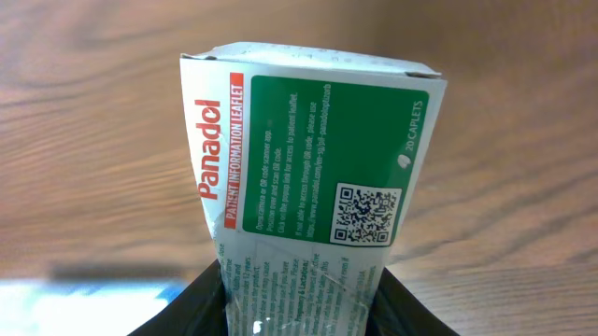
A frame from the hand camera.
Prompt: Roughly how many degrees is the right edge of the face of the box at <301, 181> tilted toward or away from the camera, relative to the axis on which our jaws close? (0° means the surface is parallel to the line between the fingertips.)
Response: Toward the camera by 7 deg

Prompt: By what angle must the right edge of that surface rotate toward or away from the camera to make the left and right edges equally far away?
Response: Turn it away from the camera by 6 deg

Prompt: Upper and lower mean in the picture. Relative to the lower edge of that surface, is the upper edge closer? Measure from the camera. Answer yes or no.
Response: Yes

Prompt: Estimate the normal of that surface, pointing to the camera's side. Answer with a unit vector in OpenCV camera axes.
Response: x=-0.11, y=0.29, z=-0.95

